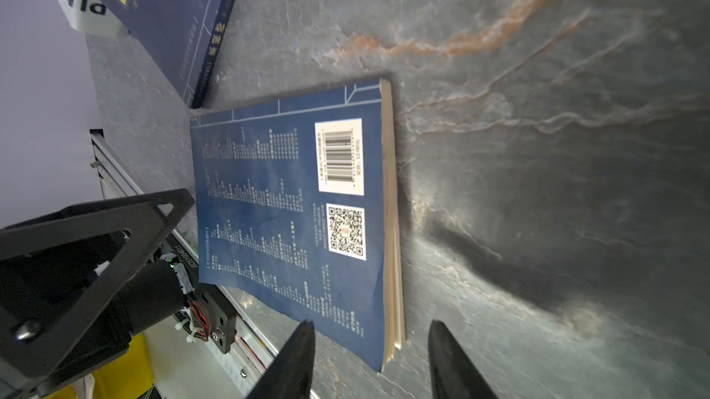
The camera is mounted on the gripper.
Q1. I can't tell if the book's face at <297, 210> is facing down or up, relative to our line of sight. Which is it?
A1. down

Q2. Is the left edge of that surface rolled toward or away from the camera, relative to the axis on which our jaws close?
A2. away from the camera

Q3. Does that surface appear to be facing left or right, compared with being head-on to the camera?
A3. left

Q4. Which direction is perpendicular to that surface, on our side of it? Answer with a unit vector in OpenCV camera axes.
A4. x=-0.61, y=0.20, z=-0.77

